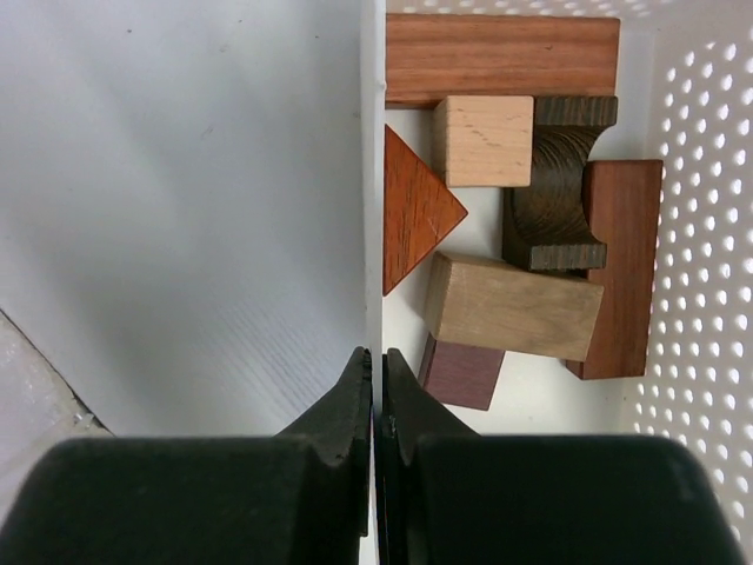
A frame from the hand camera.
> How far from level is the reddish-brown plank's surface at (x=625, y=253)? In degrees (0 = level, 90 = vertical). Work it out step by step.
Normal (right, down, forward): (0.25, 0.15, -0.96)
Up: (0.06, 0.18, -0.98)
Result: 11°
